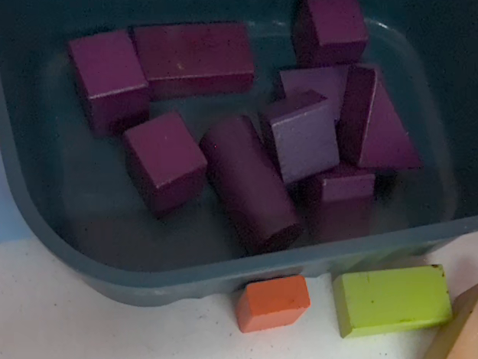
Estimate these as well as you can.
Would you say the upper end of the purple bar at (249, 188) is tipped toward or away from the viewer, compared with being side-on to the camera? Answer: away
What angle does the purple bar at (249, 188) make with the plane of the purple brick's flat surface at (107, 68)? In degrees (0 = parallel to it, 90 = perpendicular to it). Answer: 3 degrees
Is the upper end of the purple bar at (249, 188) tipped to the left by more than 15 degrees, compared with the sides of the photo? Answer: yes
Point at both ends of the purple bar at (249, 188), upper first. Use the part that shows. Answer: (218, 122) and (278, 250)
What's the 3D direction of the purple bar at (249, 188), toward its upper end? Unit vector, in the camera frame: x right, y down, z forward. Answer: x=-0.44, y=-0.83, z=0.34
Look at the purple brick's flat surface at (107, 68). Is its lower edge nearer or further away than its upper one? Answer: nearer
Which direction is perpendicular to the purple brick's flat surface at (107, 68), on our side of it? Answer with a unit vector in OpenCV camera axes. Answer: x=0.12, y=-0.48, z=-0.87
